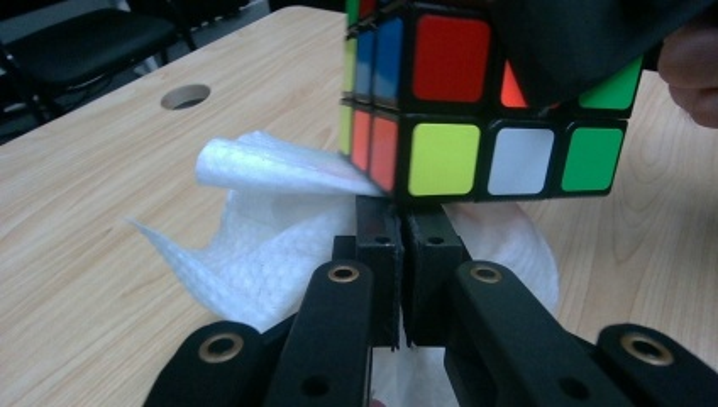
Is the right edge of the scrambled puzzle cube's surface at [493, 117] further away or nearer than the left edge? further away
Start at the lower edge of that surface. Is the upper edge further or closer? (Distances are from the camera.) closer
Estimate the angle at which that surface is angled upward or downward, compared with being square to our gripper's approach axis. downward by 3°
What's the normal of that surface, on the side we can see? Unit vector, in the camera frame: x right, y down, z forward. (0.22, 0.36, -0.91)
